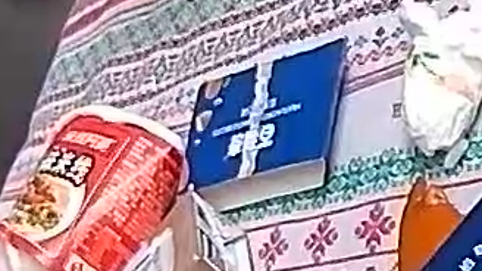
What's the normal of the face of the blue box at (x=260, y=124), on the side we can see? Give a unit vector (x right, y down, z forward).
(-0.67, -0.47, -0.58)
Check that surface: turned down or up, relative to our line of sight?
up
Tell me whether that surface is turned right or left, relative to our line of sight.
left
